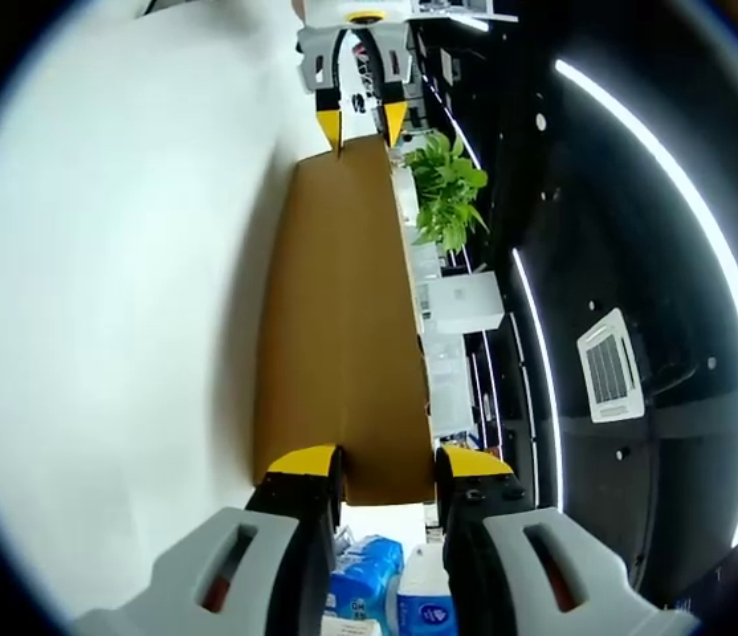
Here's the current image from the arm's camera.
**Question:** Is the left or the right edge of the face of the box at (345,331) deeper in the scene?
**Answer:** Left

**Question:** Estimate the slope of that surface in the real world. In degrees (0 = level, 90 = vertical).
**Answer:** 87°

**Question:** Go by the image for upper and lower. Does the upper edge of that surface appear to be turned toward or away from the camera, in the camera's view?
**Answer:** Away

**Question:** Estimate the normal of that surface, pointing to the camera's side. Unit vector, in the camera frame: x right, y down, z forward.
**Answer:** (-0.31, -0.43, -0.85)

